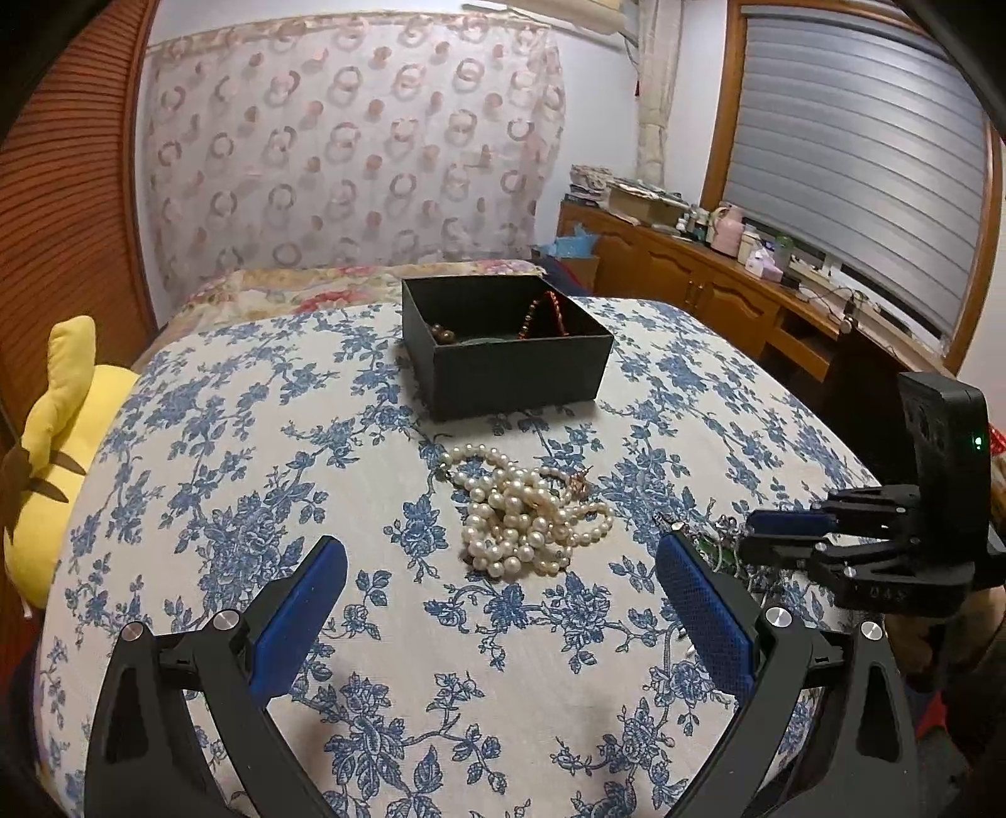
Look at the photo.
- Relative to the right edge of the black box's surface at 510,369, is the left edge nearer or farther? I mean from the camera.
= Nearer.
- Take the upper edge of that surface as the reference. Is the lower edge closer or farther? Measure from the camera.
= Farther.
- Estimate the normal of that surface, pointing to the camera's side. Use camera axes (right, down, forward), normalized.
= [0.36, 0.61, -0.70]
